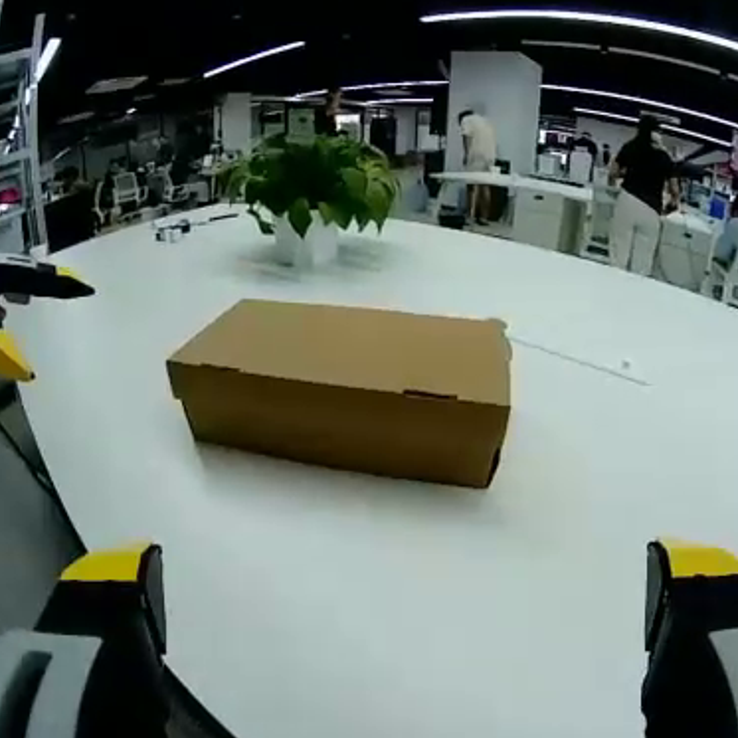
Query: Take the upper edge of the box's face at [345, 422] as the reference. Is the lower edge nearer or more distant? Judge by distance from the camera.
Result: more distant
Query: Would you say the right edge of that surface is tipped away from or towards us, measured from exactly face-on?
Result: towards
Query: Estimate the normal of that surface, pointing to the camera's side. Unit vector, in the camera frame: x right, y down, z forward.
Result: [-0.23, 0.53, -0.82]
